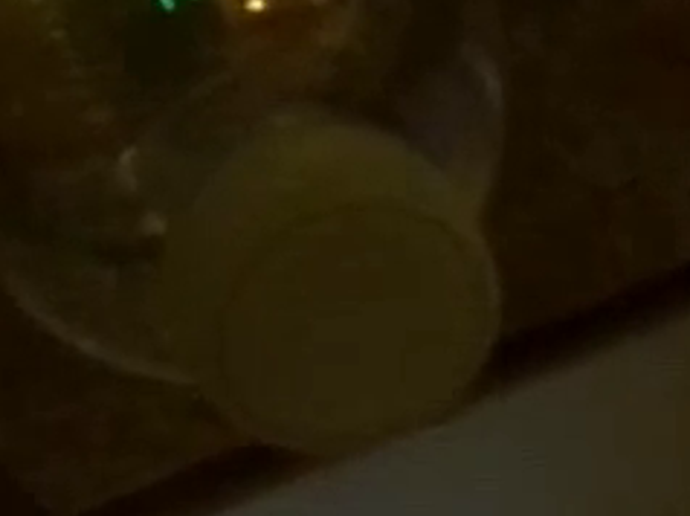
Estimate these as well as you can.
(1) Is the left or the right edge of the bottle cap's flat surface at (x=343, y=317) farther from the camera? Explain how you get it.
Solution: Normal (right, down, forward): (0.15, 0.40, -0.91)
Result: right
